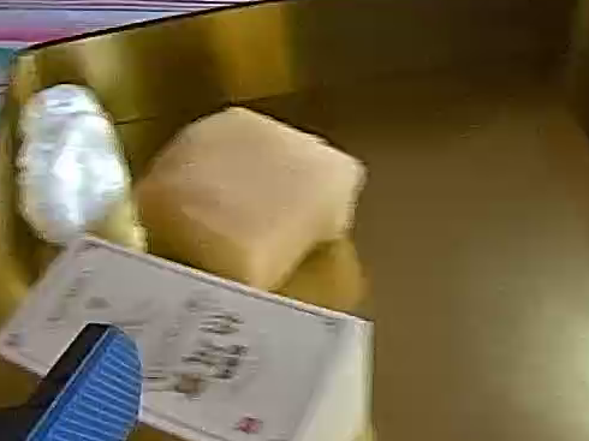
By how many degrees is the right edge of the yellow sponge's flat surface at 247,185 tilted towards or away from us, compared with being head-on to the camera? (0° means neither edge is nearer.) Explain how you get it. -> Normal (right, down, forward): (-0.03, -0.62, -0.78)
Result: 6 degrees towards us
